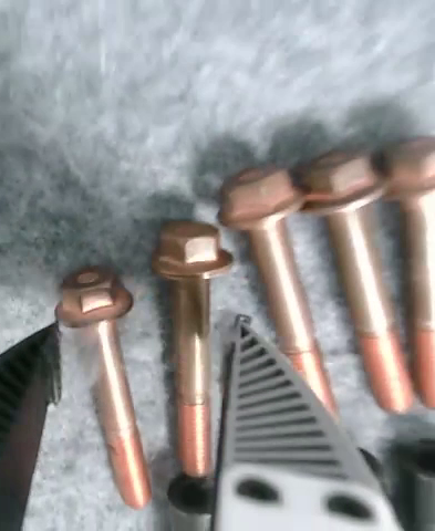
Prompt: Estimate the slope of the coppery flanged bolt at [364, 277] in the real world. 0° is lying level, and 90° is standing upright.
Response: 6 degrees

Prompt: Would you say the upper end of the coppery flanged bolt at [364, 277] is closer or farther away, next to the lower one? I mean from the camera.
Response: Closer

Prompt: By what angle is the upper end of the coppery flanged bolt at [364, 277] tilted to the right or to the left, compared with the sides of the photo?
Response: 15 degrees left

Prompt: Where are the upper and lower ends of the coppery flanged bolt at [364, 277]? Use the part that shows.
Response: [331, 151] and [398, 411]

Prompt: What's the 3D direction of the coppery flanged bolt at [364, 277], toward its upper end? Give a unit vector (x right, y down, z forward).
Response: [-0.31, -0.84, -0.45]

